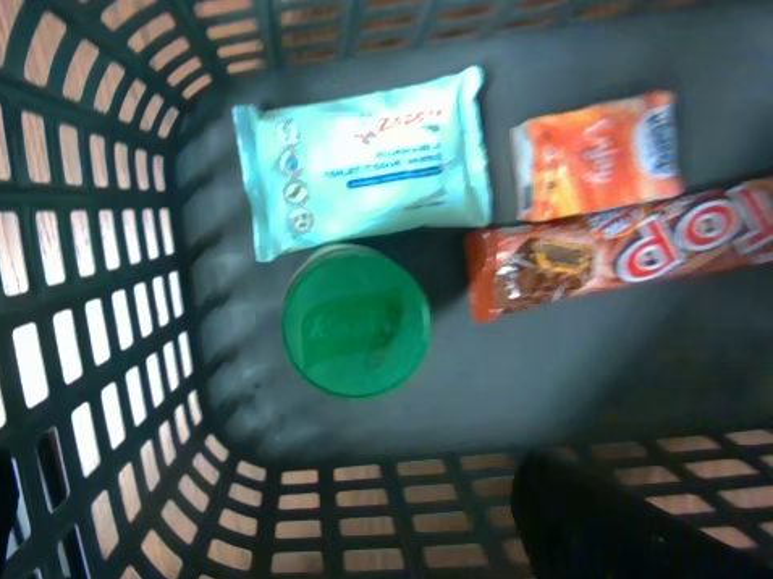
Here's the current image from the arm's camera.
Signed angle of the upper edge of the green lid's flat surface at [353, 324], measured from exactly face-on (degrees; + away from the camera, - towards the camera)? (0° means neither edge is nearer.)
-11
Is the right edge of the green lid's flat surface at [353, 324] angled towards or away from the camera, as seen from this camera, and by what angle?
5 degrees away from the camera.
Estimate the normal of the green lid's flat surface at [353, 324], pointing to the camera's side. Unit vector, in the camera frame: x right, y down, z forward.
x=0.15, y=0.13, z=-0.98
